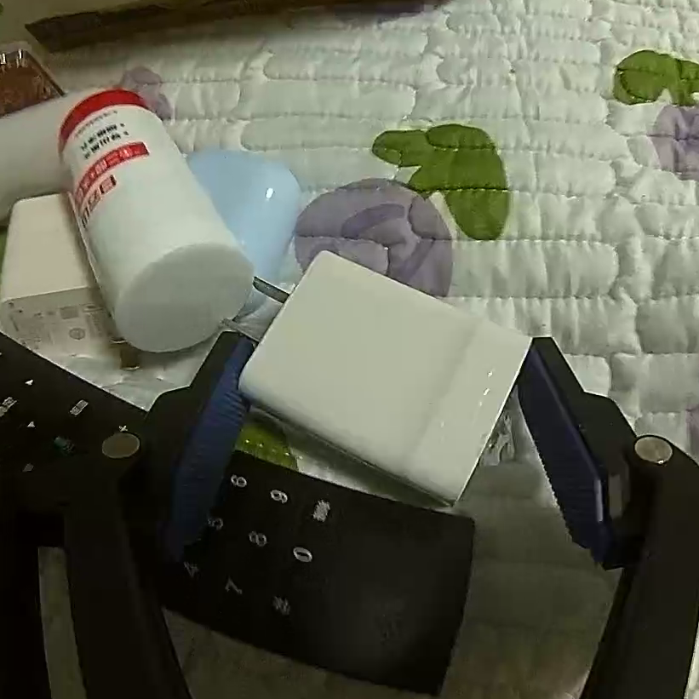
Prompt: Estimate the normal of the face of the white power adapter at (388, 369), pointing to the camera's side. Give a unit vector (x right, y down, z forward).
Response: (-0.06, -0.33, -0.94)

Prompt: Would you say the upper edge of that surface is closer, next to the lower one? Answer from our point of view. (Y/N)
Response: N

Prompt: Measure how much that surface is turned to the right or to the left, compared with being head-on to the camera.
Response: 0 degrees

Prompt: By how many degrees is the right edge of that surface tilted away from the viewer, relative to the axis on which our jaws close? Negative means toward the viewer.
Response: 0

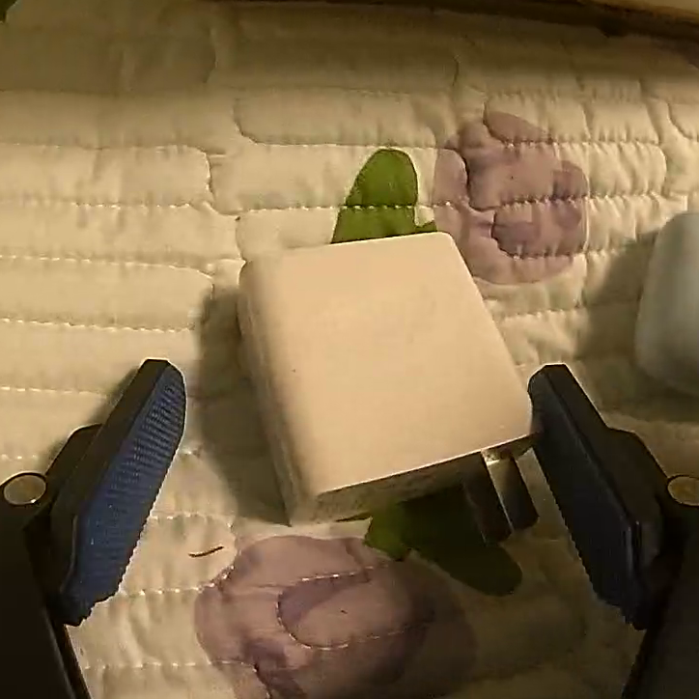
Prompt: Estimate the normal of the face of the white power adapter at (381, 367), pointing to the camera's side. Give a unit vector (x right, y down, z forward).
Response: (0.15, -0.38, -0.91)

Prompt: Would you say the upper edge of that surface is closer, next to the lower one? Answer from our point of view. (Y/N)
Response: N

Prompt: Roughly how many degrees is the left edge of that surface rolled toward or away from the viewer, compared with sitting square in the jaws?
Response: 8 degrees toward

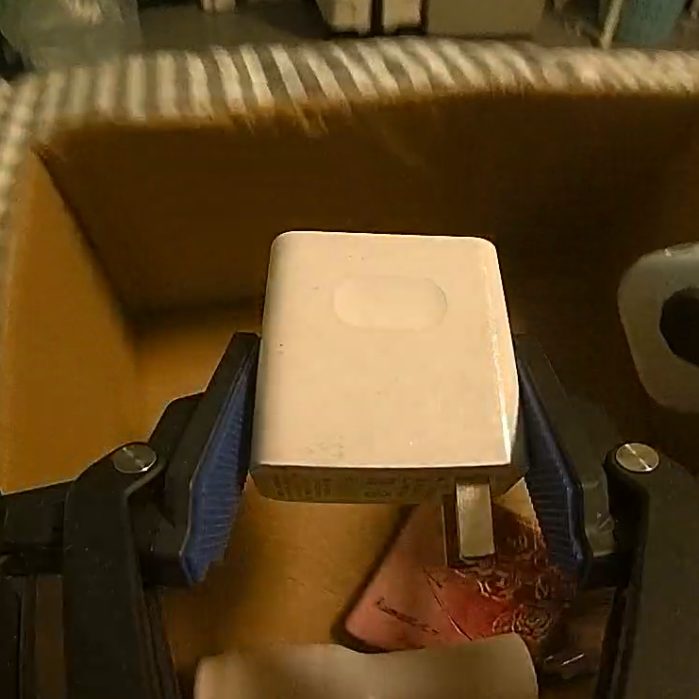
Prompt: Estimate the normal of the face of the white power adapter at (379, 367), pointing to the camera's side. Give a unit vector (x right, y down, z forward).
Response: (0.02, -0.43, -0.90)

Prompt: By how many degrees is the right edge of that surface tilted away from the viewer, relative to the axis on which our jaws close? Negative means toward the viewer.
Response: 3

